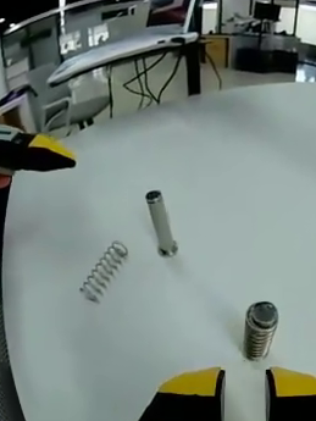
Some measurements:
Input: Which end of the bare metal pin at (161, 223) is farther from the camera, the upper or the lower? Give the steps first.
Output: Ends: lower (170, 256); upper (152, 190)
Axis, upper to lower (right, down, forward): [0.20, 0.74, 0.64]
Result: the lower end
